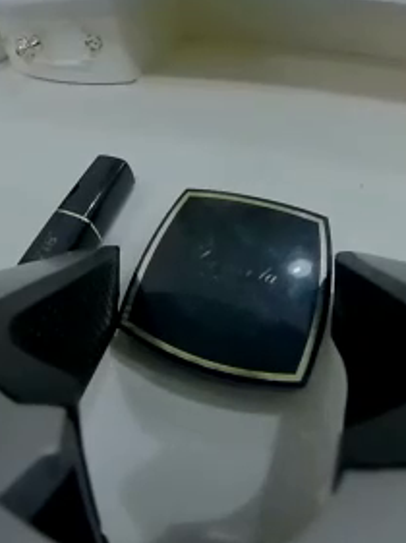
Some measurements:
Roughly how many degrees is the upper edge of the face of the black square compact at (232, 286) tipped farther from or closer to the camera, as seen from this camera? 20° farther
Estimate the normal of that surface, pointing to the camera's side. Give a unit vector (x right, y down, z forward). x=-0.13, y=-0.39, z=-0.91
